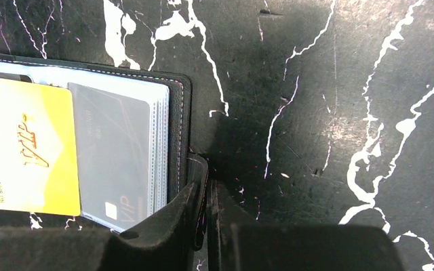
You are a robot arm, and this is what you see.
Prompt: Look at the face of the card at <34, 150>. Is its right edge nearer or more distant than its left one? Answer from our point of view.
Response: Nearer.

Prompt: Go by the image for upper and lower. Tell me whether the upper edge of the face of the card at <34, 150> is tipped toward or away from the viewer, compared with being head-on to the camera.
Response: Toward.

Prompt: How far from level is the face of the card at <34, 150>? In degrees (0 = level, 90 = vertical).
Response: 9°.

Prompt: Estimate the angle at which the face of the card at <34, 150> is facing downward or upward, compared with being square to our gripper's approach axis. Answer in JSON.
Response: {"direction": "up", "degrees": 26}

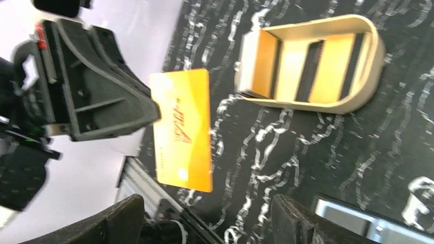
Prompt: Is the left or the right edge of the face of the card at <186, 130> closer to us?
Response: Right.

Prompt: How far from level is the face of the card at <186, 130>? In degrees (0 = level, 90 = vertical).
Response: 21°.

